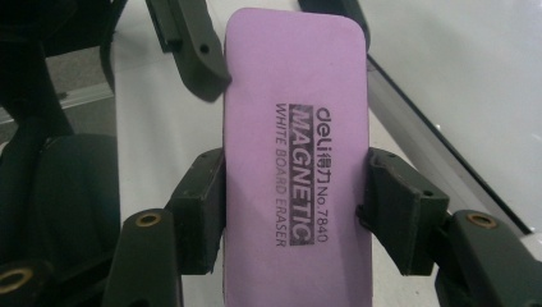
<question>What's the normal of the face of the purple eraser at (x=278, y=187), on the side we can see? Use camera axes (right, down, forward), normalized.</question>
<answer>[0.12, -0.06, -0.99]</answer>
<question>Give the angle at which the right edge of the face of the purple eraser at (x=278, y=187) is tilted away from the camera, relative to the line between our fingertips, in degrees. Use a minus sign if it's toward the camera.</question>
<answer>6</answer>
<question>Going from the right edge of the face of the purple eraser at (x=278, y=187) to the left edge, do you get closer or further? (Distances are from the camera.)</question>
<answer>closer</answer>
